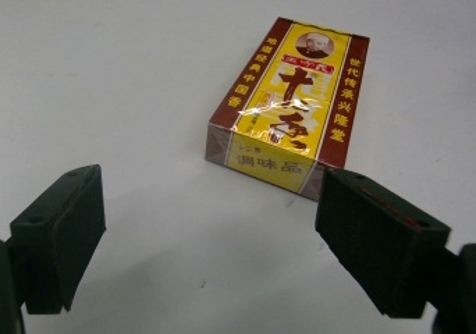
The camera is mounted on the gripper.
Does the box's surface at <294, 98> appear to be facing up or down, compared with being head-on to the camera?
up
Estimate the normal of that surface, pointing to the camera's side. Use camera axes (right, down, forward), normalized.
x=0.16, y=-0.63, z=-0.76
